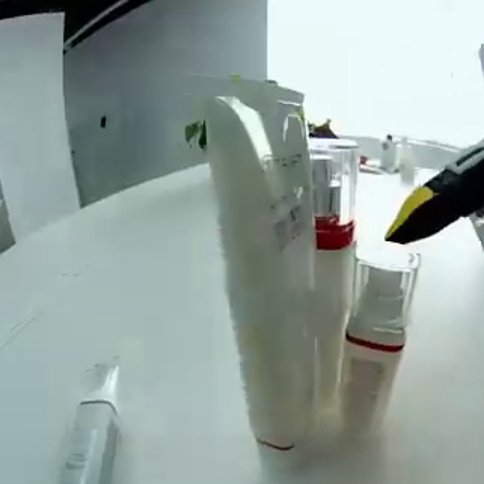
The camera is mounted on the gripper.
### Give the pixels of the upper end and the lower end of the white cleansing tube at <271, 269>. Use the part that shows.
<259, 92> and <287, 449>

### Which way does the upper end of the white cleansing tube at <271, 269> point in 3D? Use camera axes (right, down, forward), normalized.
x=-0.12, y=-0.94, z=-0.32

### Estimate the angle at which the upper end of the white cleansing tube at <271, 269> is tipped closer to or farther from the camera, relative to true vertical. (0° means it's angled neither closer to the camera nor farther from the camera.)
2° farther from the camera.

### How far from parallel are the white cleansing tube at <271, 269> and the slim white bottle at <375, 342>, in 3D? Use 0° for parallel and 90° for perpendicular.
2°.

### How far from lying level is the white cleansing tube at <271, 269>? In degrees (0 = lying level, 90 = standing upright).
87°.

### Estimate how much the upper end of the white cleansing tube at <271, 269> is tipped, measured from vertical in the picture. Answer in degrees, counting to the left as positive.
5

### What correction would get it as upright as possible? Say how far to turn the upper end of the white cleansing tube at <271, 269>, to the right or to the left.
Turn it 2° to the right.

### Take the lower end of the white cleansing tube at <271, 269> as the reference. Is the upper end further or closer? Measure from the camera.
Closer.

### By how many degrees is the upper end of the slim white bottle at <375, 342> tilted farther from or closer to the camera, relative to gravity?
2° farther from the camera.

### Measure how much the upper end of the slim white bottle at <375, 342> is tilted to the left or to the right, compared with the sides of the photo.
10° to the right.

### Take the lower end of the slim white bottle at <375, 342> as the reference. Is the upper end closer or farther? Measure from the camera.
Closer.

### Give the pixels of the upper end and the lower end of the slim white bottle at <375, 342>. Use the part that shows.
<389, 246> and <356, 437>

